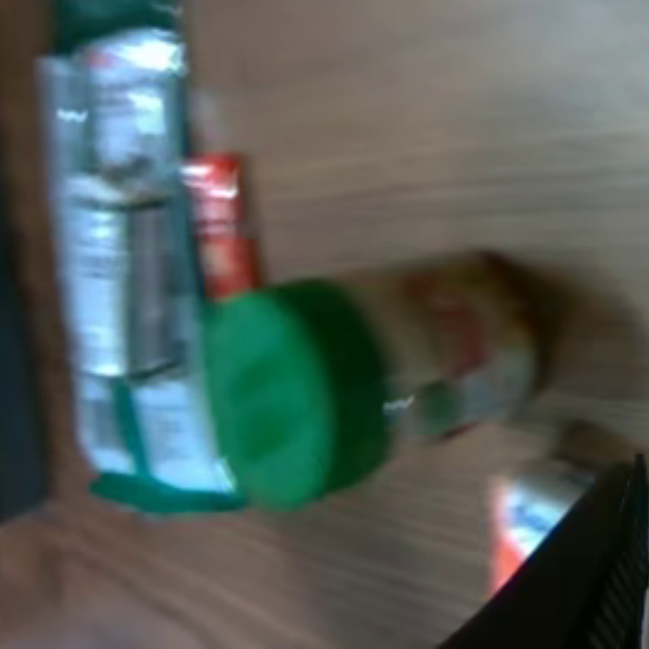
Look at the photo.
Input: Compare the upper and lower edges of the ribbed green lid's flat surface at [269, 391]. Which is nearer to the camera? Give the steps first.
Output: Normal (right, down, forward): (-0.84, 0.19, -0.51)
Result: upper
